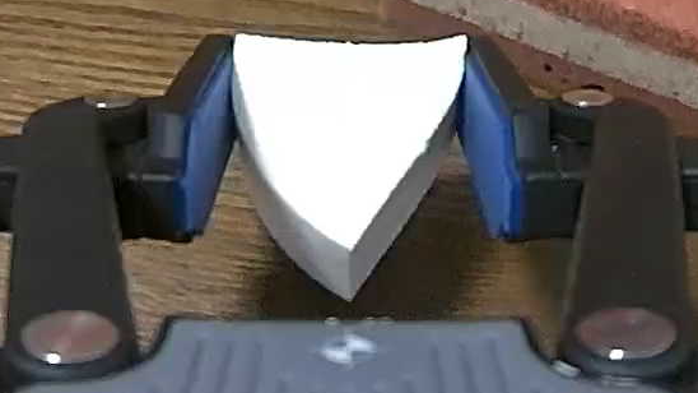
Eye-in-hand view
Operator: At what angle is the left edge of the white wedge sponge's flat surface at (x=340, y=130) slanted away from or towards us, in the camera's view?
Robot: 0 deg
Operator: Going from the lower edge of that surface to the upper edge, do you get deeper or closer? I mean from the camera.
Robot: Deeper
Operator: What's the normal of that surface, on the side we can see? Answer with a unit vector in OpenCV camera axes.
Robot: (0.00, -0.57, -0.82)
